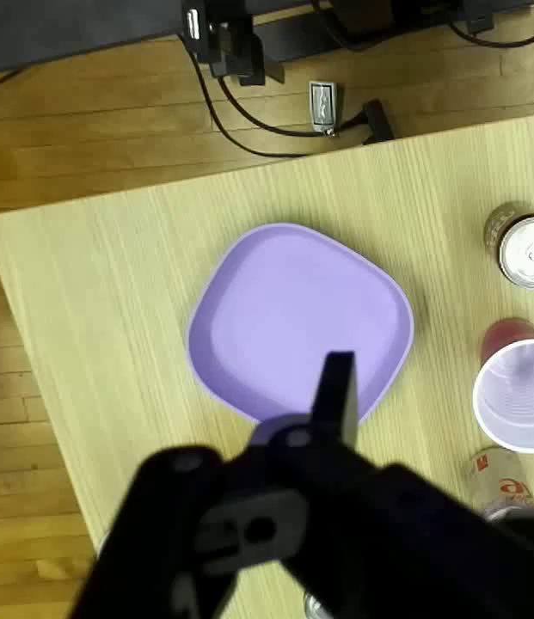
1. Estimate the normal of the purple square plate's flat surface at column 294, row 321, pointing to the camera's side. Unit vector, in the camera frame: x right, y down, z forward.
[-0.22, 0.25, -0.94]
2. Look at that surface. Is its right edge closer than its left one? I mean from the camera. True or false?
True
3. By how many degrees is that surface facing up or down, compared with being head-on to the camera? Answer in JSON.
{"direction": "down", "degrees": 16}
